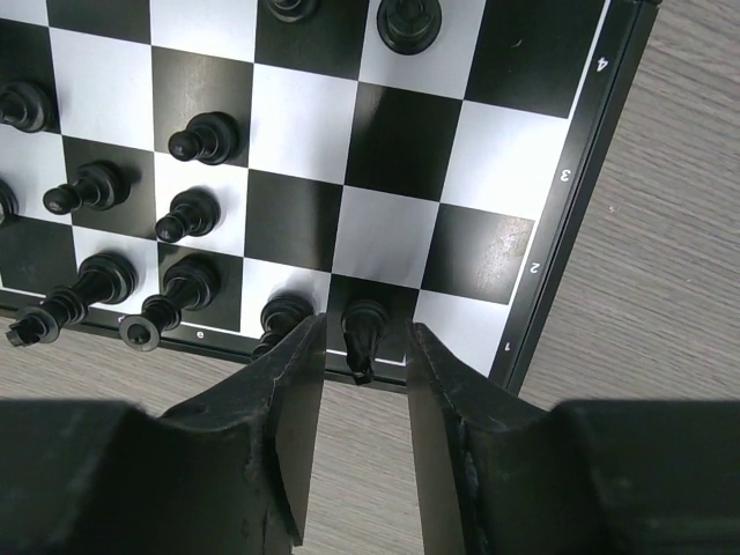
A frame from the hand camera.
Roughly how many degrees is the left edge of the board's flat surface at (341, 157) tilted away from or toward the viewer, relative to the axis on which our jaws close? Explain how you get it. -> Normal (right, down, forward): (-0.09, 0.40, -0.91)
Line between the fingertips: (1.00, 0.01, 0.00)
Result: 5° away
